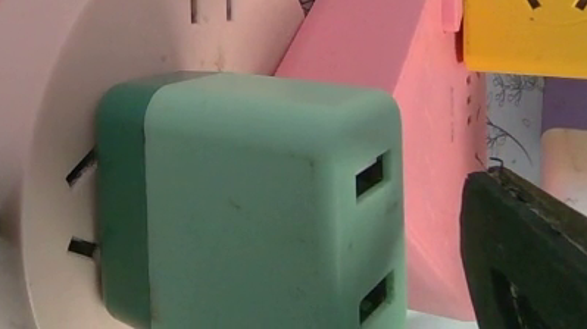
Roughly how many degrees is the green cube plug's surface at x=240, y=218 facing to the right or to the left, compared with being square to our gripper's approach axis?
33° left
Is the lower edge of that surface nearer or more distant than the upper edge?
More distant
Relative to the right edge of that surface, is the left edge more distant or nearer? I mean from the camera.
More distant
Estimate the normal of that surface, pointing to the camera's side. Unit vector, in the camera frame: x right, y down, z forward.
x=-0.41, y=0.24, z=-0.88
